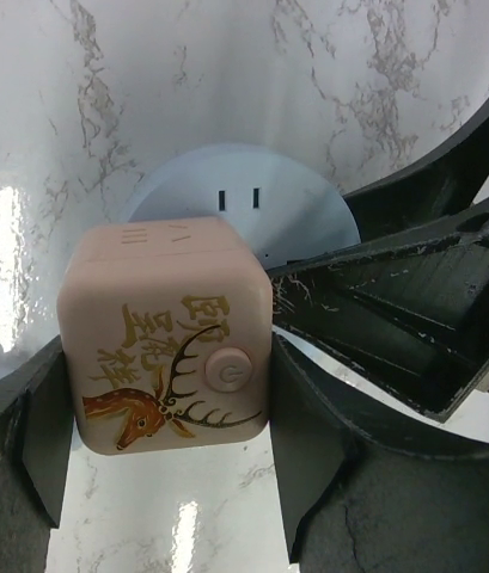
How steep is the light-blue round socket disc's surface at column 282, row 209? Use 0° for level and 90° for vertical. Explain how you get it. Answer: Normal (right, down, forward): [0.25, 0.34, -0.91]
Up: [0.34, 0.24, -0.91]
Result: 7°
